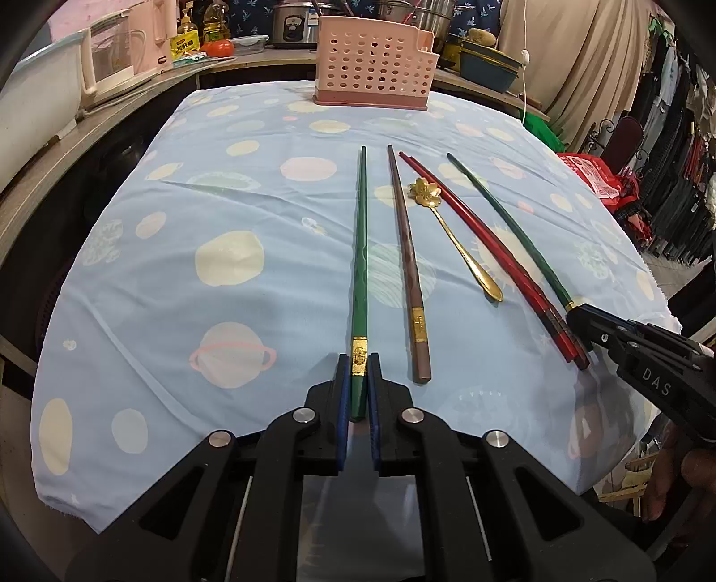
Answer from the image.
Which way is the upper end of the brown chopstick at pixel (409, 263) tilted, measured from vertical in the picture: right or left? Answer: left
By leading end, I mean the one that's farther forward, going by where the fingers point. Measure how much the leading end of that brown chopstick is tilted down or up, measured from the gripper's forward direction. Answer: up by 39 degrees
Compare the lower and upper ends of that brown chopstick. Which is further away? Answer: the upper end
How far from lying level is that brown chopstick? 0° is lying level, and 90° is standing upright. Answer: 0 degrees
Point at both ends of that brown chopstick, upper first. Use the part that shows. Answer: (389, 145) and (423, 383)
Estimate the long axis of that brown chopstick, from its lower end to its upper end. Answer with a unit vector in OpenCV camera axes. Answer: [0.01, -0.82, 0.58]
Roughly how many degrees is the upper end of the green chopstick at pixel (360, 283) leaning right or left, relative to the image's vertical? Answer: right by 1 degree
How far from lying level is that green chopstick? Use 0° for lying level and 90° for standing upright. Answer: 0 degrees
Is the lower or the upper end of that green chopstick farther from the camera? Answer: the upper end
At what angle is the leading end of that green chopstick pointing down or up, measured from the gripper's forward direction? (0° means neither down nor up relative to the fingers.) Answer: up by 39 degrees
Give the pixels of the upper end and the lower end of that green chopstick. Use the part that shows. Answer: (362, 146) and (357, 421)
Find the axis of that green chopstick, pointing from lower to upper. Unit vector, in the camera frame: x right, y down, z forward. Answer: [0.02, -0.82, 0.58]
